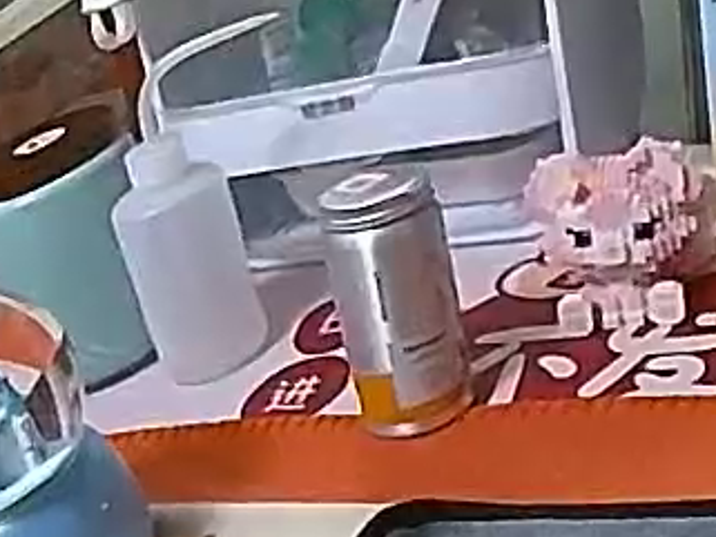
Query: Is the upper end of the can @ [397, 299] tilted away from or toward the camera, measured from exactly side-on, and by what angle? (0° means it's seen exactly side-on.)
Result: toward by 19 degrees
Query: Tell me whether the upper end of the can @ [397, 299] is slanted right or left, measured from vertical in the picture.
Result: left
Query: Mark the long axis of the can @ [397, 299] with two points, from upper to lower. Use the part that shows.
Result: [373, 167] and [424, 432]
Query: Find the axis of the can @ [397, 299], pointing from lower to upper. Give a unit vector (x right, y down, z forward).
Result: [-0.23, -0.93, -0.30]
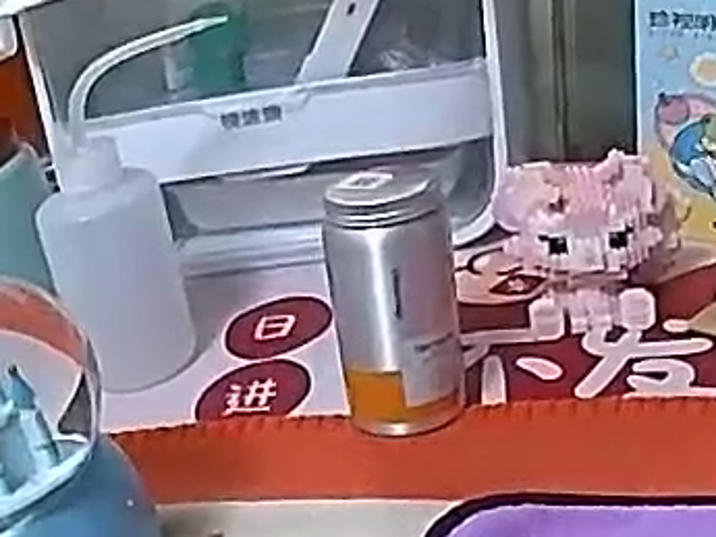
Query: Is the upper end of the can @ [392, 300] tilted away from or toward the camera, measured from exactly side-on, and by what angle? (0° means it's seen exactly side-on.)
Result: toward by 22 degrees
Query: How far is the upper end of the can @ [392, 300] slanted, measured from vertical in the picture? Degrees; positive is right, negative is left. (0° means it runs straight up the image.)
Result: -8
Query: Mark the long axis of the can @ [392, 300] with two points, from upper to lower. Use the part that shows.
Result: [374, 167] and [411, 434]
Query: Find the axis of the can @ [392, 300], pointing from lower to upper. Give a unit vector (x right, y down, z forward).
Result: [-0.15, -0.93, -0.34]
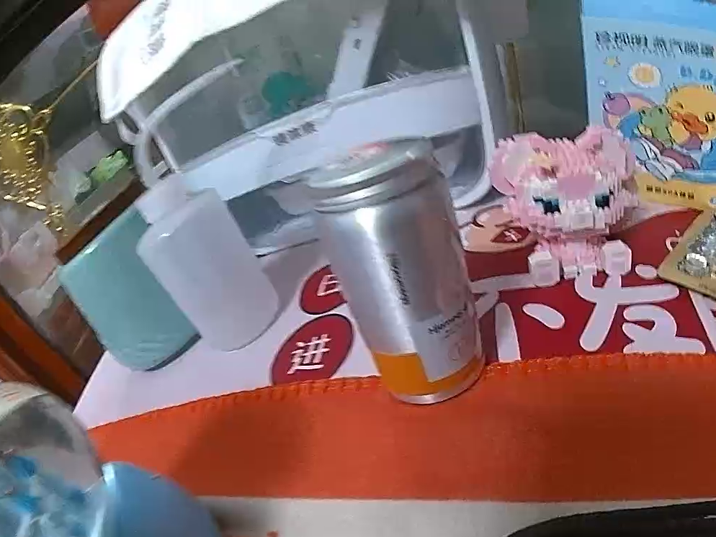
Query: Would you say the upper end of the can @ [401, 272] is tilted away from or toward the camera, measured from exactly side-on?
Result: toward
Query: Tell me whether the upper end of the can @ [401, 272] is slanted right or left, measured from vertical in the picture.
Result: left
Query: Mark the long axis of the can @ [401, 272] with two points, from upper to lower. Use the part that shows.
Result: [360, 146] and [444, 399]
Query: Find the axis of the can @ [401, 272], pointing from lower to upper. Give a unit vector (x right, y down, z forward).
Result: [-0.34, -0.85, -0.40]
